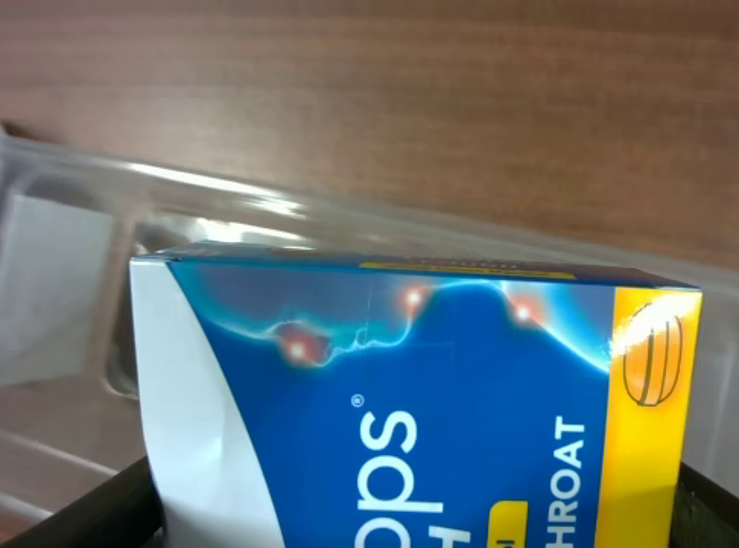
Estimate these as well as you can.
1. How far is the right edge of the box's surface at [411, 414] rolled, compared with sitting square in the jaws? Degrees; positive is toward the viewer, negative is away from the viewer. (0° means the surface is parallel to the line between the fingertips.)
-1
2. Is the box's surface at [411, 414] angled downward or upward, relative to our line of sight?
Down.
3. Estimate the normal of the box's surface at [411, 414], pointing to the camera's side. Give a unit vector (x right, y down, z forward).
(-0.10, 0.09, -0.99)
